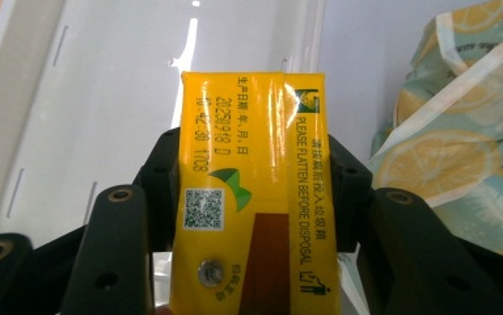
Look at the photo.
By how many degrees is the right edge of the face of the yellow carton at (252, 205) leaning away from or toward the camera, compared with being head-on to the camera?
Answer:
4 degrees away
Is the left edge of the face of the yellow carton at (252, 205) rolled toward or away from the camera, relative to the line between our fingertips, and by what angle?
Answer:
2 degrees away
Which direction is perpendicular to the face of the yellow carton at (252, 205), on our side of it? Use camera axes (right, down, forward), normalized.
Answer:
x=0.06, y=-0.29, z=-0.96
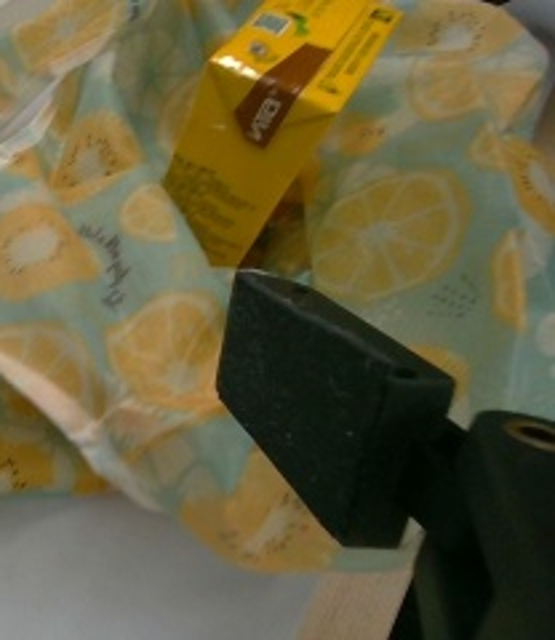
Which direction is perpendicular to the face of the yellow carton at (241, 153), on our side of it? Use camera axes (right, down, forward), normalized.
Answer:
x=-0.32, y=0.68, z=-0.66
